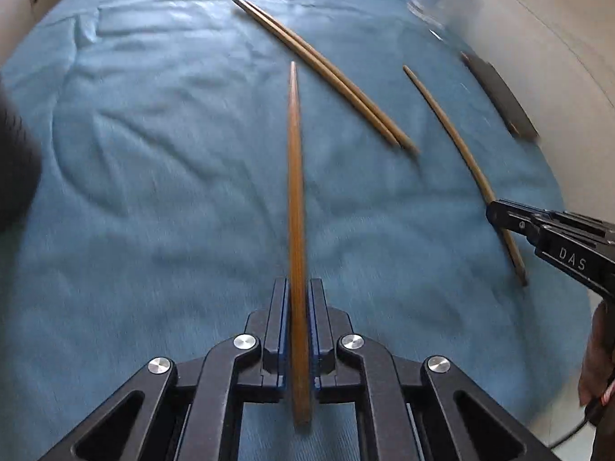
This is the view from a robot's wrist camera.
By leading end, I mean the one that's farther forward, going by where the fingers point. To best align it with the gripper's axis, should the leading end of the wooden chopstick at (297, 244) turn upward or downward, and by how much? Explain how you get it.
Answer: Ends: upper (292, 61); lower (302, 426)
Axis, lower to upper (right, down, forward): (-0.04, -0.92, 0.38)
Fingers: (-0.04, -0.32, 0.95)
Result: Turn it 49 degrees down
